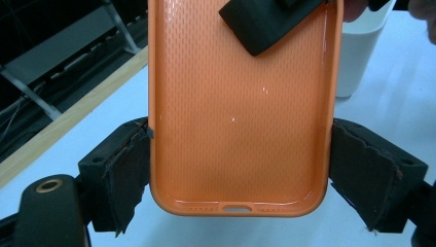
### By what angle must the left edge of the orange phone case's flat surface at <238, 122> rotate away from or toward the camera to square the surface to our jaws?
turn it toward the camera by 1 degree

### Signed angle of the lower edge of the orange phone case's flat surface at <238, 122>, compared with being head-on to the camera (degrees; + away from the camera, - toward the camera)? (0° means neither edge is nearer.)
6

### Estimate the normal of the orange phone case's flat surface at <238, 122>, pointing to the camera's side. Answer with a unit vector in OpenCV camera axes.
(-0.02, 0.10, -0.99)

